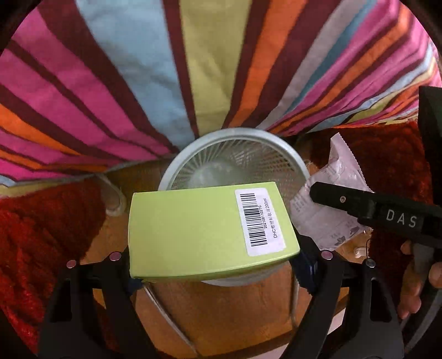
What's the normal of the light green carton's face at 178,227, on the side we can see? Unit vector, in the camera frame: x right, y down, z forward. (0.05, -0.44, -0.90)
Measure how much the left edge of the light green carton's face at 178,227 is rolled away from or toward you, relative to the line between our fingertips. 2 degrees toward me
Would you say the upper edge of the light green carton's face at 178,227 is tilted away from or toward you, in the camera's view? Away from me
